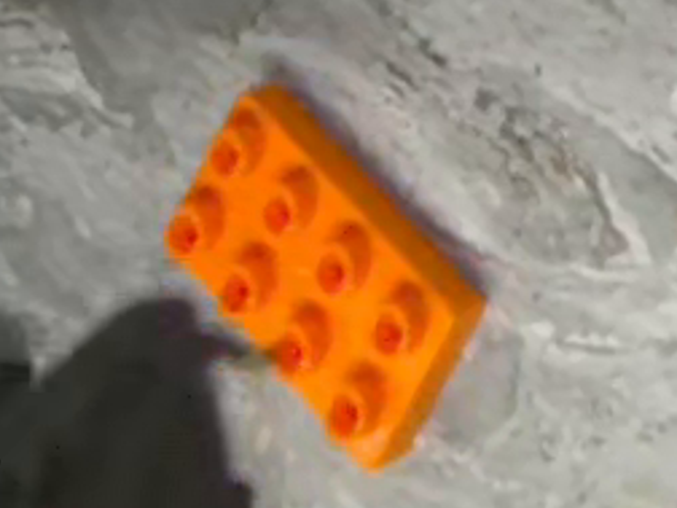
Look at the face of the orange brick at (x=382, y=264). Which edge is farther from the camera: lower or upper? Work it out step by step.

Normal (right, down, forward): [-0.67, 0.15, -0.73]
Result: Lower.

